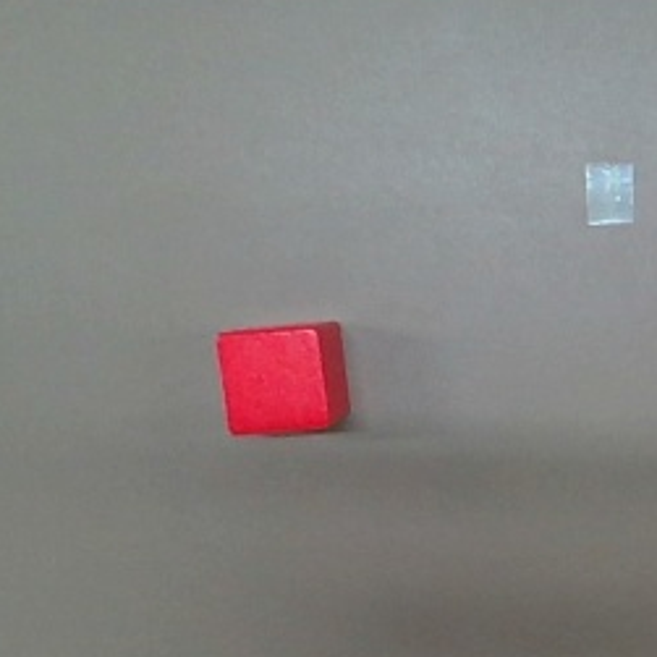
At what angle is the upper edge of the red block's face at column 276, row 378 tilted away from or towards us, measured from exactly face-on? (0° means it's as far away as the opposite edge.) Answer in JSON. {"direction": "towards", "degrees": 5}
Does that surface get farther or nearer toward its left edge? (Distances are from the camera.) Farther.
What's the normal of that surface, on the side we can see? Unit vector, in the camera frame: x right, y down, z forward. x=-0.21, y=0.04, z=-0.98
